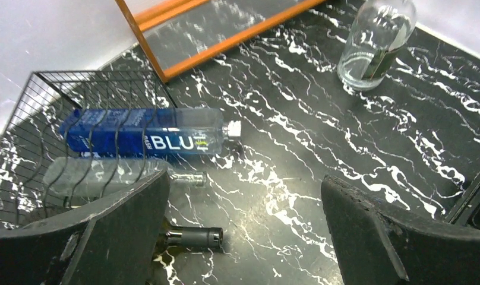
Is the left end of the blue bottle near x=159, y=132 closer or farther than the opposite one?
farther
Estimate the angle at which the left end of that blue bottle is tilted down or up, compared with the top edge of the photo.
0°
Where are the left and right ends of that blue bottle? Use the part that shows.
x=59, y=132 and x=240, y=131
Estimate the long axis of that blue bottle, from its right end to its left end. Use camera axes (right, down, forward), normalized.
(-0.99, 0.00, 0.11)
